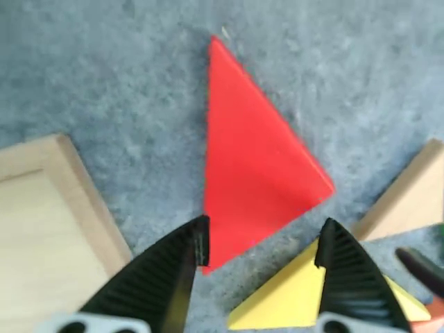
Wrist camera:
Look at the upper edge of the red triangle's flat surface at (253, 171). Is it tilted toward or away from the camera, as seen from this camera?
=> Toward the camera
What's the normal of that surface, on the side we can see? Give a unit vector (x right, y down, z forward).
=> x=-0.13, y=0.44, z=-0.89
